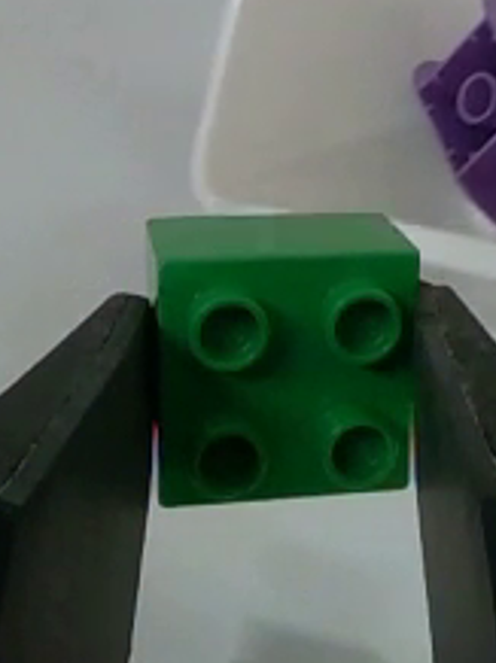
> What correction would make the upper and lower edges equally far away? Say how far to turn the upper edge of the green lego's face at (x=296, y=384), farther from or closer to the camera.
Turn it 21 degrees farther from the camera
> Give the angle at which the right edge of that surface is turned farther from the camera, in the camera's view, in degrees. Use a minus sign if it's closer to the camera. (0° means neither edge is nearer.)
8
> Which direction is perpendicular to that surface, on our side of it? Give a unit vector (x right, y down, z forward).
[0.09, 0.31, -0.94]
